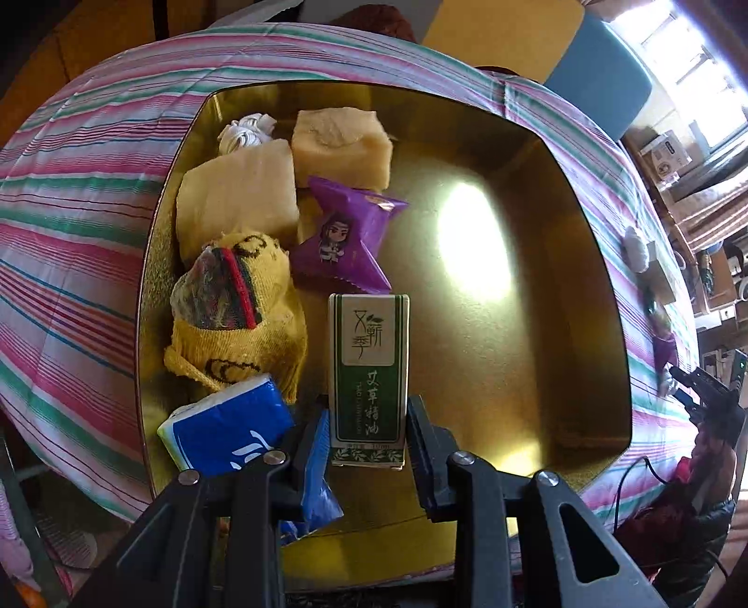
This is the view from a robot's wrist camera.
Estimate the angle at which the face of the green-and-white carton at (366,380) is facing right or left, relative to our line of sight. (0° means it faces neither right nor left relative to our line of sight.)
Left by 2°.
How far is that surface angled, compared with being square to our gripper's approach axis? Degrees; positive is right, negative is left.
-3
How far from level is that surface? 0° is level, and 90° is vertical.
20°.
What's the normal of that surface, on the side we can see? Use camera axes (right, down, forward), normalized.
(-0.02, -0.08, -1.00)
